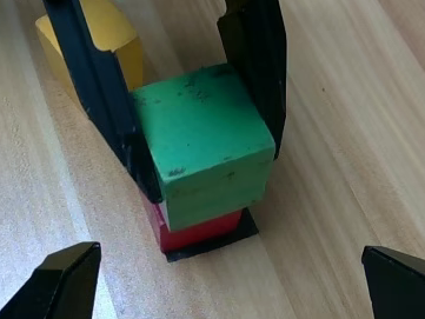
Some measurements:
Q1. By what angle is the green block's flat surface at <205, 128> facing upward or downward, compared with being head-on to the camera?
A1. 37 deg up.

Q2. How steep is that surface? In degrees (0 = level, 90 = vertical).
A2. 5 deg.

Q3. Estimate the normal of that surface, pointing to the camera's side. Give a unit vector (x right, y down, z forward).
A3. x=0.04, y=-0.56, z=-0.83

